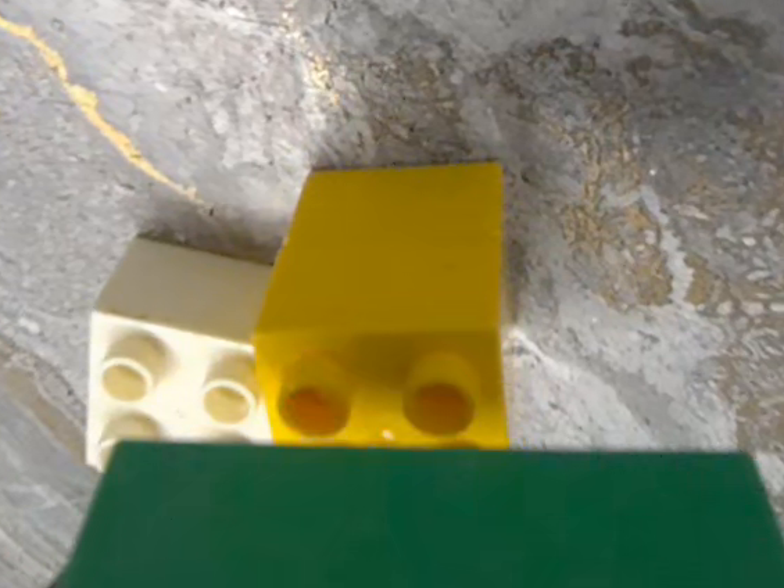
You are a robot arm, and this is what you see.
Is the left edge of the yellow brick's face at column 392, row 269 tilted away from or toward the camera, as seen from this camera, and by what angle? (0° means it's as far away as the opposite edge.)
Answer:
6° away from the camera
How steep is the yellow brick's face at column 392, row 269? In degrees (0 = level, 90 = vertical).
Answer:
90°
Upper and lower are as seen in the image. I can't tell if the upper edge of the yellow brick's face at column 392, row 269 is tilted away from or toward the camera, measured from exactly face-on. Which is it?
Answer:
Away from the camera
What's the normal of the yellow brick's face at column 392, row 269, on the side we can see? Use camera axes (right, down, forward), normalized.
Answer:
x=-0.06, y=-0.80, z=-0.59
